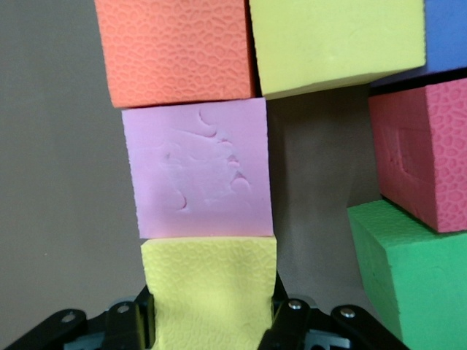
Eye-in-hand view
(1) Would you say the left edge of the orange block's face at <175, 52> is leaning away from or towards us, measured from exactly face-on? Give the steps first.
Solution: Normal (right, down, forward): (-0.11, 0.19, -0.97)
Result: away
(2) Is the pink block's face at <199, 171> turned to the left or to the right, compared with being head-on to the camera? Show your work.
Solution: Normal (right, down, forward): (-0.09, 0.20, -0.98)
Result: left
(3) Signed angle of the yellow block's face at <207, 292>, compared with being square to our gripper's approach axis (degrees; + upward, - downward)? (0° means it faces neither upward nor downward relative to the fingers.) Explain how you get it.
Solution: Normal (right, down, forward): (-0.03, 0.15, -0.99)
Fingers: (0.00, -0.11, 0.99)
Result: -2
